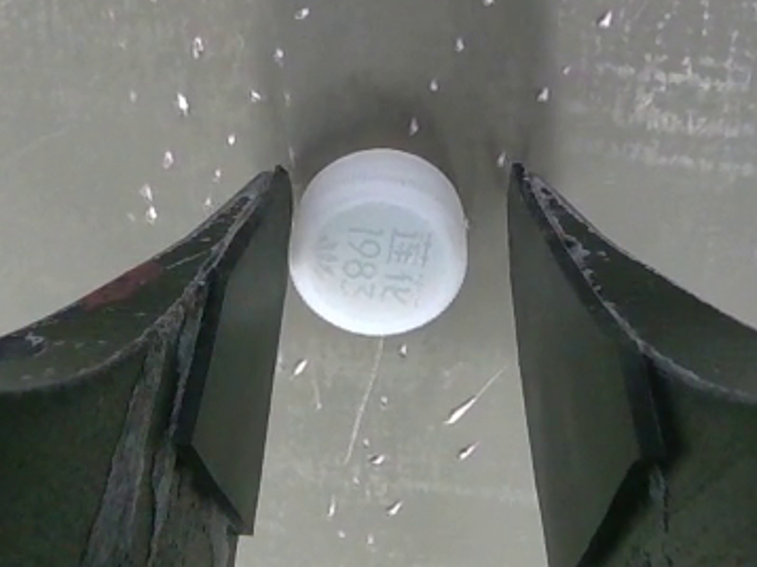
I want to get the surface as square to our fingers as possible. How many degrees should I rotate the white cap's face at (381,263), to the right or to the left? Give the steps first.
Normal (right, down, forward): (-0.03, 0.43, -0.90)
Fingers: (0.03, -0.90, 0.44)
Result: Turn it 1° to the left.
